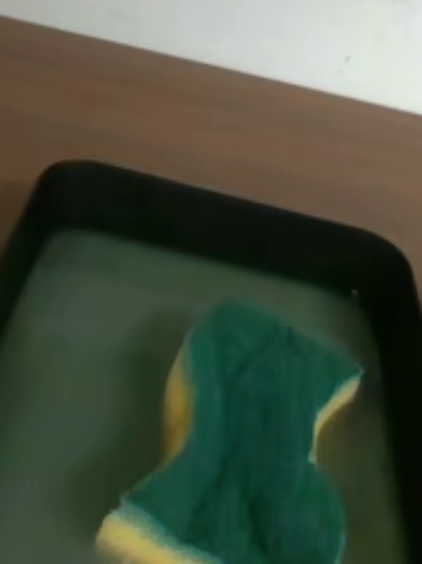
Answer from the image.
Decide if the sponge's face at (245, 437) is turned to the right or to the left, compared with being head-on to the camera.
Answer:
Right
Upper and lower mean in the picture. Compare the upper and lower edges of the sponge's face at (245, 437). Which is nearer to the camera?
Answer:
Lower
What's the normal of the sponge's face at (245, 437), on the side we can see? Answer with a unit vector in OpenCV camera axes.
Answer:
(0.23, -0.75, -0.62)
